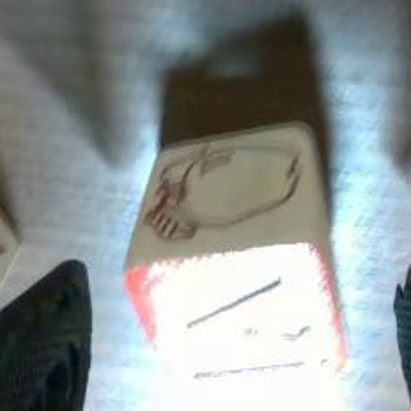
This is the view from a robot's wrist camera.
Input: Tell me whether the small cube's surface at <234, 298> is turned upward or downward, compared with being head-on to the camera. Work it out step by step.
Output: Normal (right, down, forward): x=-0.11, y=0.52, z=-0.85
Result: Down
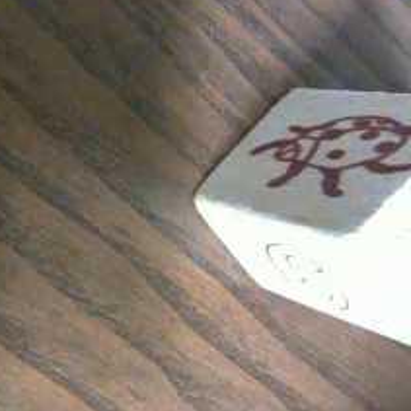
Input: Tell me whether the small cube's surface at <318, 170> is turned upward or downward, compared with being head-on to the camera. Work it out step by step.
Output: Normal (right, down, forward): x=-0.44, y=-0.61, z=-0.66
Result: Up
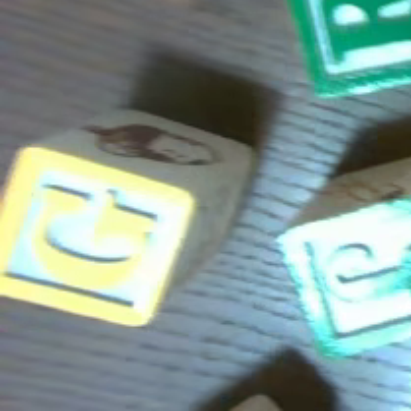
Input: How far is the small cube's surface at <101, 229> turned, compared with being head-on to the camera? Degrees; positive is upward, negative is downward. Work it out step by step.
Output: Normal (right, down, forward): x=-0.38, y=0.33, z=-0.86
Result: -23
